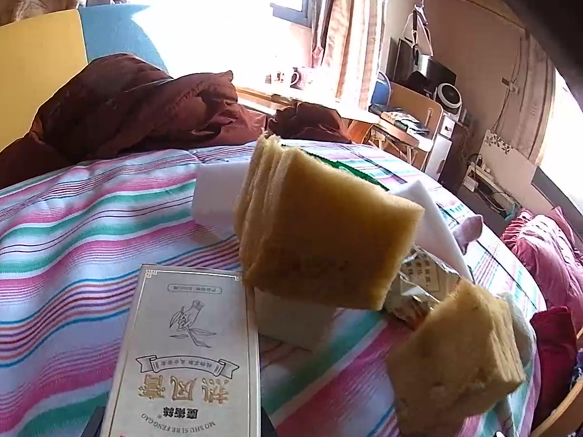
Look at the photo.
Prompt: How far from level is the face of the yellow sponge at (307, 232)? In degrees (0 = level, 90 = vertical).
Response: 84 deg

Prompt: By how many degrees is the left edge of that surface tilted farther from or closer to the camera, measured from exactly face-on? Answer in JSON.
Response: {"direction": "farther", "degrees": 7}

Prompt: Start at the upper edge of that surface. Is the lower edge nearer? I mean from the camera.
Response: no

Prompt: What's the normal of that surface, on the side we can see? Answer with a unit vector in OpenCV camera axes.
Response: (-0.15, 0.32, -0.93)

